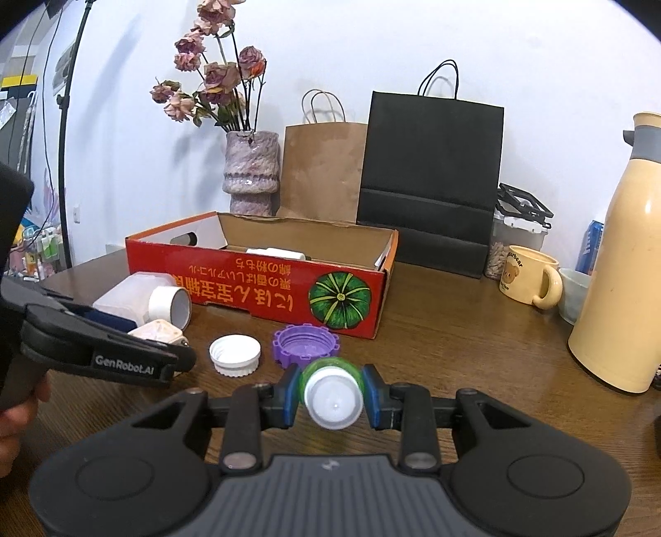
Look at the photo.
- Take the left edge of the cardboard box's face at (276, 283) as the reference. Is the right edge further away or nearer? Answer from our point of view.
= Nearer
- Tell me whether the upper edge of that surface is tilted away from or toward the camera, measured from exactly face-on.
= Toward
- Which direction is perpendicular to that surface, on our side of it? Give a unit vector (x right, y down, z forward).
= [-0.24, 0.33, -0.91]
